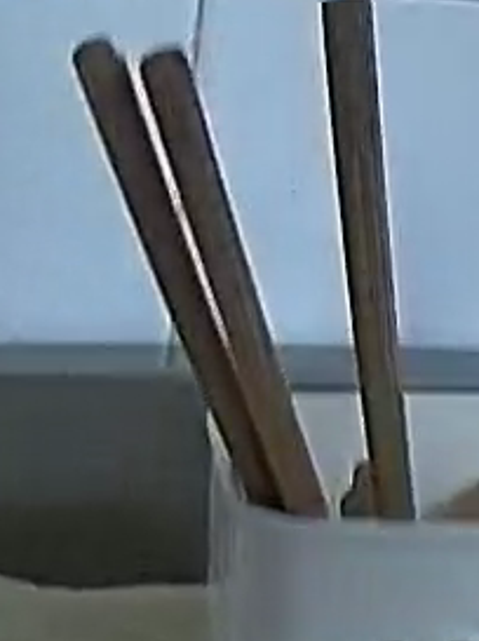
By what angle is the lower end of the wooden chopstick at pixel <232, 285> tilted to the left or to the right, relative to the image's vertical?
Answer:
Right by 18°
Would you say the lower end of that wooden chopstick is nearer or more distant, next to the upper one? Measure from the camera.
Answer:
More distant
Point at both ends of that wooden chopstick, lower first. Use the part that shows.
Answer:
<312, 520> and <158, 48>
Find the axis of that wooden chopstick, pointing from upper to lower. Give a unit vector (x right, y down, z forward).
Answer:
[0.26, 0.75, 0.60]
